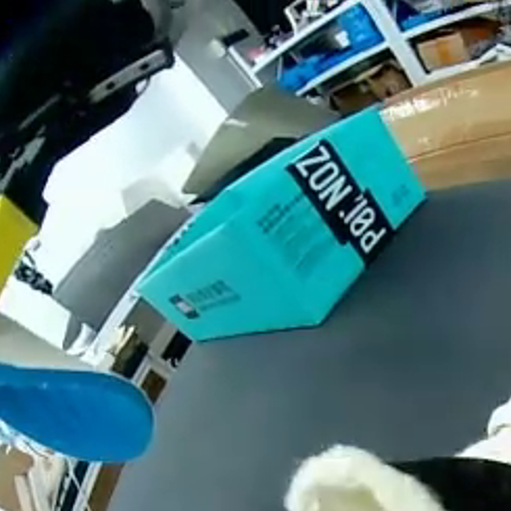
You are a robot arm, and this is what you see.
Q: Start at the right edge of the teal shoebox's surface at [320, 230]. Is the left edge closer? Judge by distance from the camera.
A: Yes
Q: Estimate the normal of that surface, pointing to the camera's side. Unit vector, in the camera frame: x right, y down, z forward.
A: [0.46, -0.14, -0.87]
